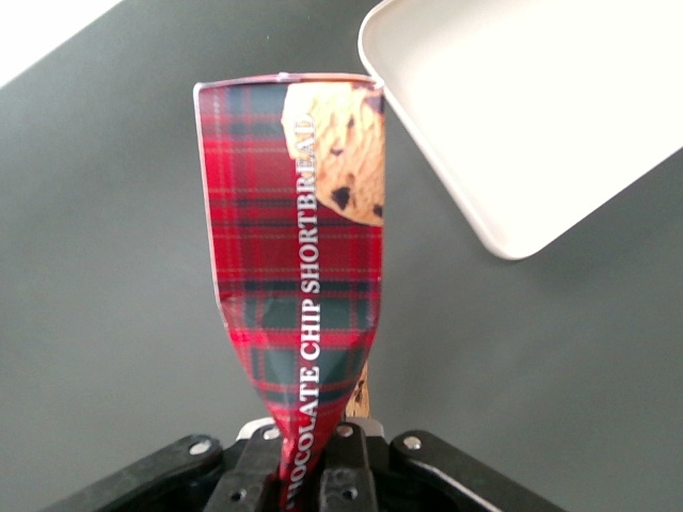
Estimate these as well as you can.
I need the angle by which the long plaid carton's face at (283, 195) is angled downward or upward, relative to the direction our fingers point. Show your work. Normal (right, down, forward): (0.00, 0.22, -0.97)
Fingers: (0.00, -0.15, 0.99)
Result: 4 degrees downward.
